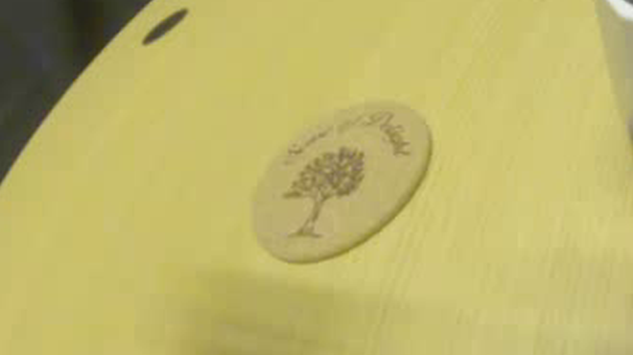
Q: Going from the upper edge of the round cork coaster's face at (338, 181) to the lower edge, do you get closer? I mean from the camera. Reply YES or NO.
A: YES
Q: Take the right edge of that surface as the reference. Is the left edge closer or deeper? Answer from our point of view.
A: Deeper.
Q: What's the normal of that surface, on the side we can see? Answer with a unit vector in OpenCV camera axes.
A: x=-0.53, y=-0.59, z=-0.61
